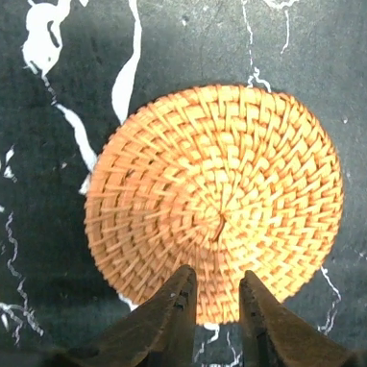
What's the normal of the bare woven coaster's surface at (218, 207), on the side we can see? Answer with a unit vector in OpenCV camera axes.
(0.12, 0.28, -0.95)

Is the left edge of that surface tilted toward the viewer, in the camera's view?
Yep.

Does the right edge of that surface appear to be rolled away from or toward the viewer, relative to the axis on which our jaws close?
Away.

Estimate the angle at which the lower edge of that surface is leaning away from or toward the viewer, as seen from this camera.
20 degrees away.

